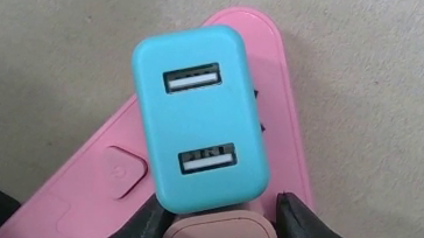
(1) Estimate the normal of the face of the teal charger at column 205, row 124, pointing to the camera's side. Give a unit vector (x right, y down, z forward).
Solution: x=-0.08, y=0.03, z=-1.00
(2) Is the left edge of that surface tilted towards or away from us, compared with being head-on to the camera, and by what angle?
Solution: 5 deg away
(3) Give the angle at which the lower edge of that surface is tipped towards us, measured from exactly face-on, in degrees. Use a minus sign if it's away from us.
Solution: -2
